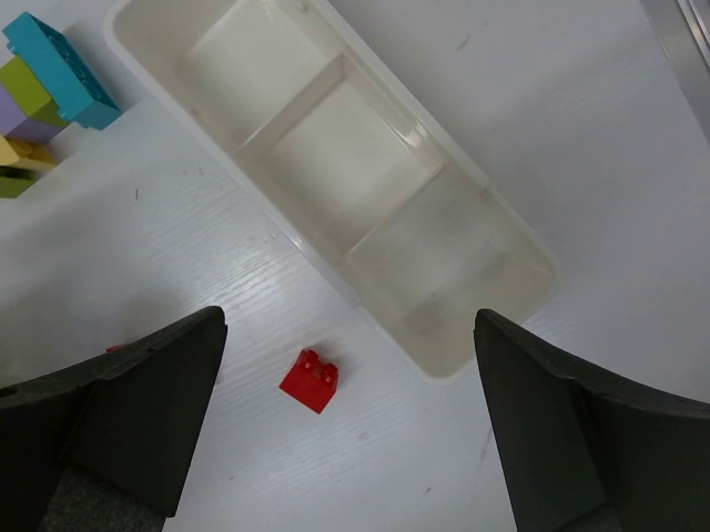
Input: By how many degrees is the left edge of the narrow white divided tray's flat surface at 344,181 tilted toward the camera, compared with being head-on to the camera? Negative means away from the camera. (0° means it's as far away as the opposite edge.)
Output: -3
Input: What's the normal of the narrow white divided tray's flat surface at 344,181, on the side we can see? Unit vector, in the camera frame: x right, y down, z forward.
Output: [-0.02, 0.11, -0.99]
